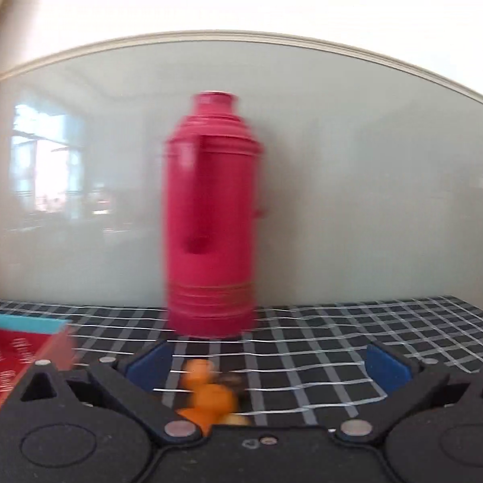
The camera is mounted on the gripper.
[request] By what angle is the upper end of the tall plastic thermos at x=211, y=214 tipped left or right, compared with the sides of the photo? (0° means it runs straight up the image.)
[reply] Right by 1°
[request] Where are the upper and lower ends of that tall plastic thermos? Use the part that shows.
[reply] x=217, y=91 and x=213, y=338
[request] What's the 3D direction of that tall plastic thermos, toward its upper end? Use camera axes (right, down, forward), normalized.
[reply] x=0.02, y=-0.99, z=-0.16
